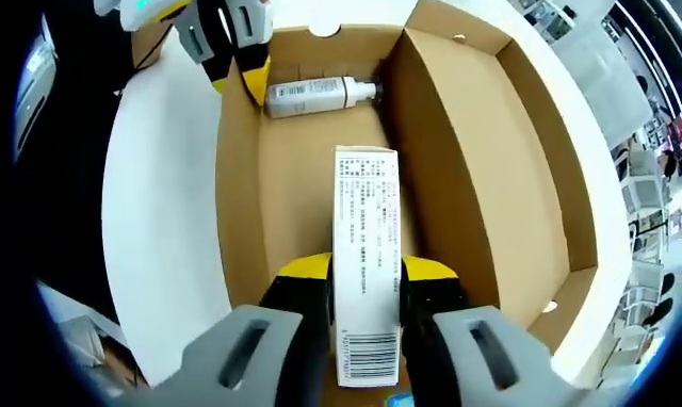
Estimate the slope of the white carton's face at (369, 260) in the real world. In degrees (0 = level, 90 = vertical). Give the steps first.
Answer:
Normal (right, down, forward): (-0.03, -0.09, -1.00)
Up: (0.08, -0.19, -0.98)
Result: 9 degrees.
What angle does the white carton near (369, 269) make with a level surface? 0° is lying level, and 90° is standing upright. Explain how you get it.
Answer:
Ends: lower (369, 387); upper (367, 145)
Axis, upper to lower (right, down, forward): (0.00, 1.00, -0.09)
Up: (0.08, -0.19, -0.98)
Result: 6 degrees.
